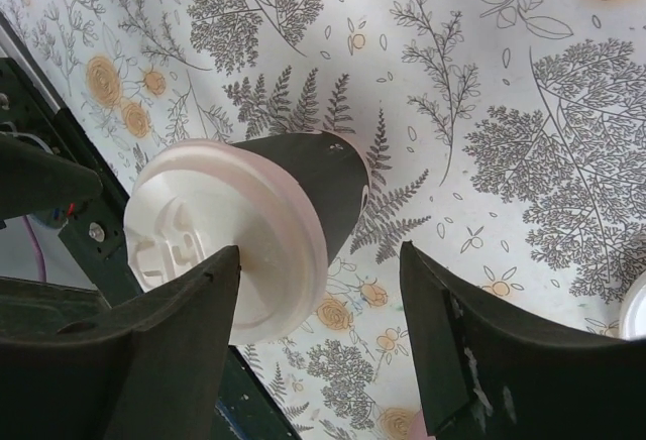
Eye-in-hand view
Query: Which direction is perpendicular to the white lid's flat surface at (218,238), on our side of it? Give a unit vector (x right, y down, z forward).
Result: [-0.39, 0.36, -0.85]
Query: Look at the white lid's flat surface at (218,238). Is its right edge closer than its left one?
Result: yes
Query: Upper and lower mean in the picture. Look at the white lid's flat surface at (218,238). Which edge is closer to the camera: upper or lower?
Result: the upper edge
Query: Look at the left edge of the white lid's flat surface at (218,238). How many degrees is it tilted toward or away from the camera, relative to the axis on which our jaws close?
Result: 22° away from the camera
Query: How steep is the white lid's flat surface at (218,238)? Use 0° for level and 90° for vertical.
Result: 3°
